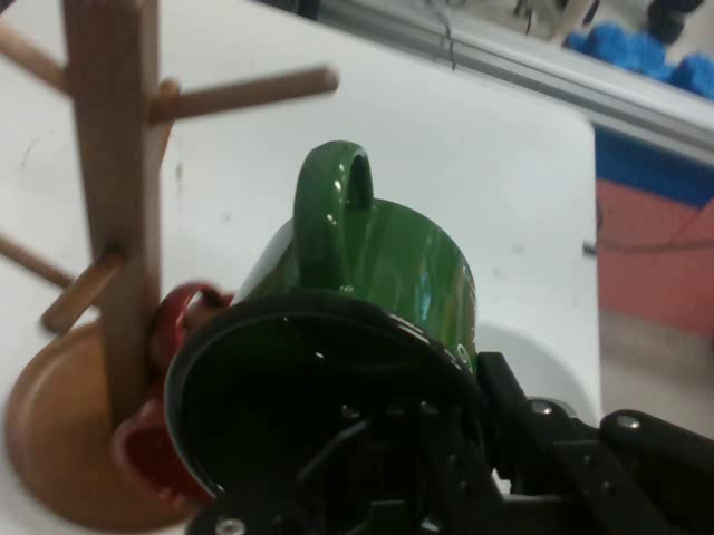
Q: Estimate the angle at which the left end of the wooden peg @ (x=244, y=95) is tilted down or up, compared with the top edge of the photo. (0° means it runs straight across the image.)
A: 11 degrees down.
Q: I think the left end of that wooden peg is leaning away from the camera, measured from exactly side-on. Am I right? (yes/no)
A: Yes.
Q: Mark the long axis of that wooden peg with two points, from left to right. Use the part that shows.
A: (x=148, y=113) and (x=337, y=76)
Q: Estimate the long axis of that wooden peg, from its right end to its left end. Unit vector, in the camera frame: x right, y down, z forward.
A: (-0.96, 0.11, 0.27)
